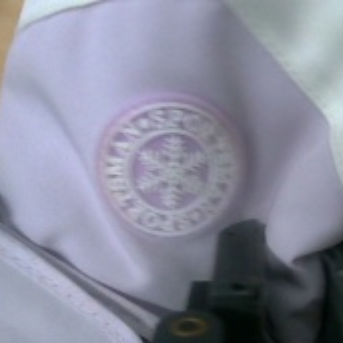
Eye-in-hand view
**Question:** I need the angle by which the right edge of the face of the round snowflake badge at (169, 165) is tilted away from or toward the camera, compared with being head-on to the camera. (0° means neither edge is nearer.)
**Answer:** Toward the camera by 7 deg.

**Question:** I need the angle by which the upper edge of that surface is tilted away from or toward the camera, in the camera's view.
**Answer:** Toward the camera by 10 deg.

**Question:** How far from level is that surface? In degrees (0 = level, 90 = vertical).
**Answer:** 45 deg.

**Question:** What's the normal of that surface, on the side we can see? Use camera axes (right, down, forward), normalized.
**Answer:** [-0.12, 0.19, -0.97]

